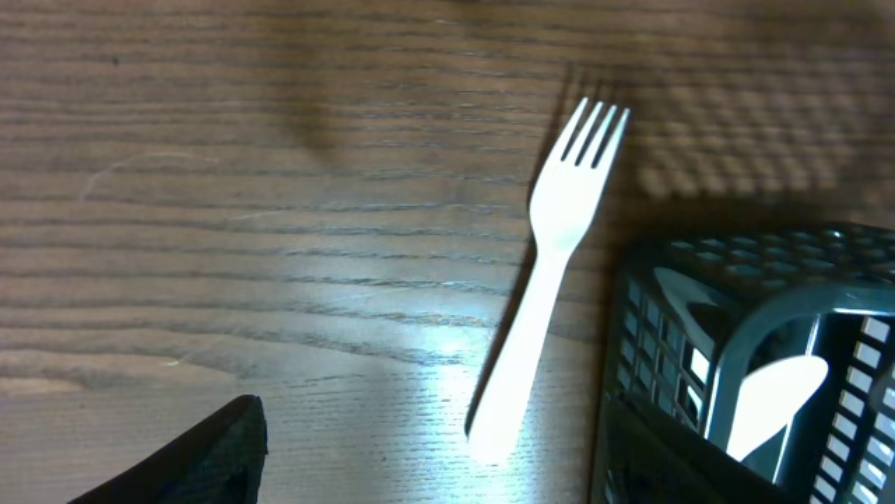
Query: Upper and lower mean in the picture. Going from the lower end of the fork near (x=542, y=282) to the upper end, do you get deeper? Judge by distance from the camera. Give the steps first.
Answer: Ends: upper (x=598, y=101); lower (x=485, y=463)
Axis, lower to upper (right, down, forward): (0.22, -0.93, -0.31)
Result: No
